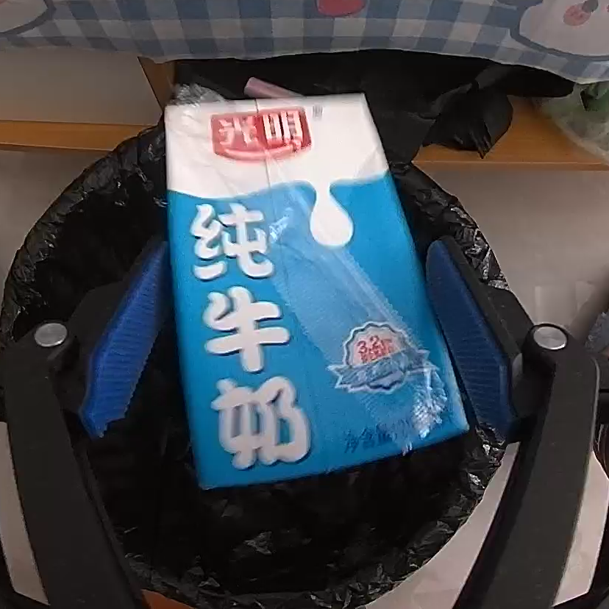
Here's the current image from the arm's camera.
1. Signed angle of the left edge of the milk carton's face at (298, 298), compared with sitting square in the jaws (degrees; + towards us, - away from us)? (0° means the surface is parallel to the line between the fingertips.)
5
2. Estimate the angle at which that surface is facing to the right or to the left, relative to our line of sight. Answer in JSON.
{"direction": "right", "degrees": 5}
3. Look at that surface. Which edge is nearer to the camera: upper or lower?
lower
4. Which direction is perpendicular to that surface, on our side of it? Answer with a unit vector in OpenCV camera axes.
x=0.09, y=-0.25, z=-0.96
